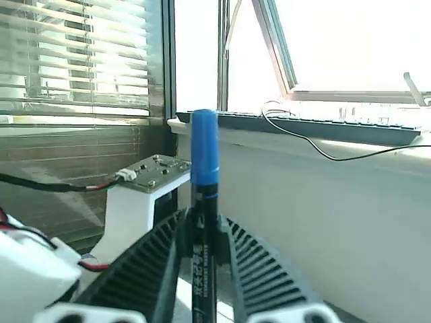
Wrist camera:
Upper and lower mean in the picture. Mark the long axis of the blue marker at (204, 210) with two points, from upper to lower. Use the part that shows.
(205, 109) and (203, 322)
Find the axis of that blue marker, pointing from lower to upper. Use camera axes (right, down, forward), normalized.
x=0.01, y=-0.99, z=-0.14
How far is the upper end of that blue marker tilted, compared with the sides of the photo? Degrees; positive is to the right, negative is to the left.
0
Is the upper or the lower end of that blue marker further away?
Lower.
